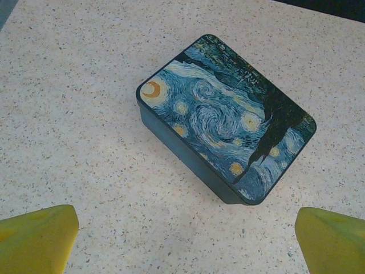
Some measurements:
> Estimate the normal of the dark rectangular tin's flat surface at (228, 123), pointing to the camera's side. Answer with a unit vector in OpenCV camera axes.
(0.11, -0.30, -0.95)
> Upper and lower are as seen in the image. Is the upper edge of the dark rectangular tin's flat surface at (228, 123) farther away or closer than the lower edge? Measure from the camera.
farther away
